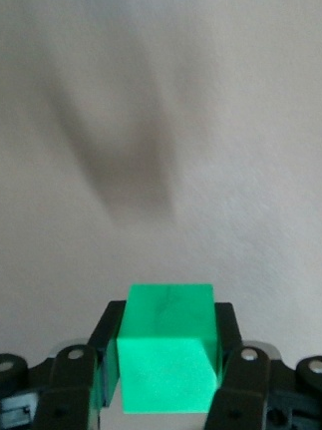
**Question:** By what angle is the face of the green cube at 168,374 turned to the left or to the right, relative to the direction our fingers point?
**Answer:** 1° to the right.

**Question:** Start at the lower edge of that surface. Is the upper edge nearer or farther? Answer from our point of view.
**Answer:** Nearer.

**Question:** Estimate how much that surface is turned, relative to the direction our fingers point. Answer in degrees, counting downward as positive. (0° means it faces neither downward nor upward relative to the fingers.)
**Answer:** 12

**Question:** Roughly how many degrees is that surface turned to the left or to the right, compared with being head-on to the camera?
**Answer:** 2° to the left.

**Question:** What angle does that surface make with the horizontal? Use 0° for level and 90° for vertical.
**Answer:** 6°.

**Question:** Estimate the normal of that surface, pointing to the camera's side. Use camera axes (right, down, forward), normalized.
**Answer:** (-0.06, 0.34, -0.94)

